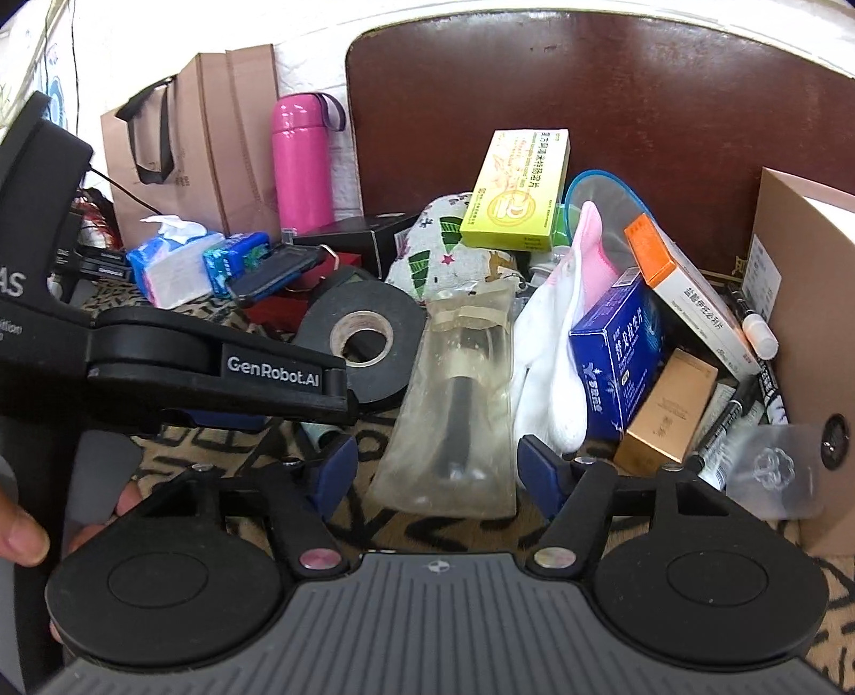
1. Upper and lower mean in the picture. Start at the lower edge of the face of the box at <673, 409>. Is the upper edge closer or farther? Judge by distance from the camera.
farther
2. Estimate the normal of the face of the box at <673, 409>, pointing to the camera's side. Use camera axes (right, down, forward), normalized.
x=-0.07, y=-0.78, z=-0.62
